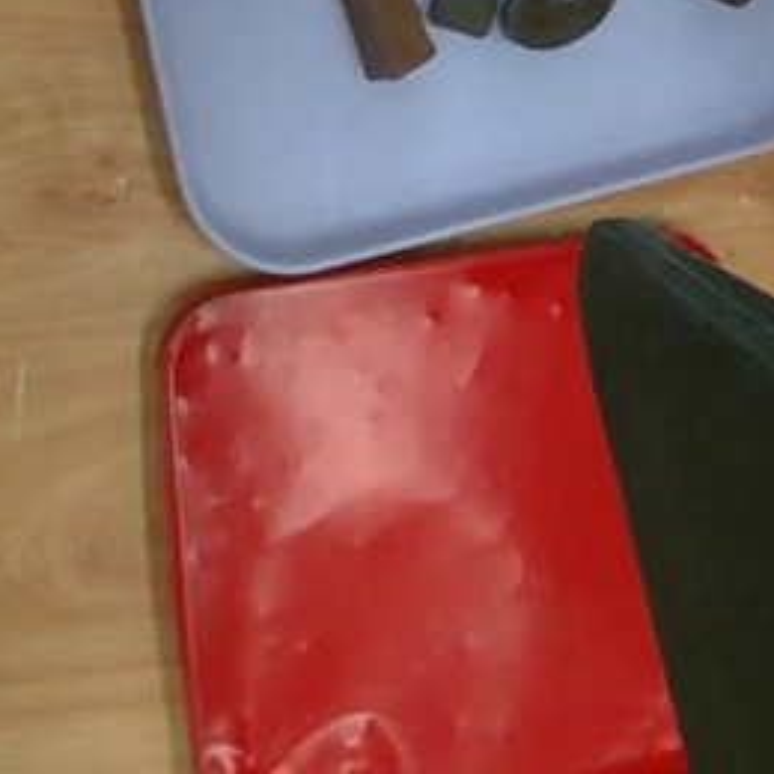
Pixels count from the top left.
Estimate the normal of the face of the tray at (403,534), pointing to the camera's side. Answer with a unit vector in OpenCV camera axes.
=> [0.37, 0.25, -0.90]
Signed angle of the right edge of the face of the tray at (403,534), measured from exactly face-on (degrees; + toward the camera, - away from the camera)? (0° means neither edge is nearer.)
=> -24
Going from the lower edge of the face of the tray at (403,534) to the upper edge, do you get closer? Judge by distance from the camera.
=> yes
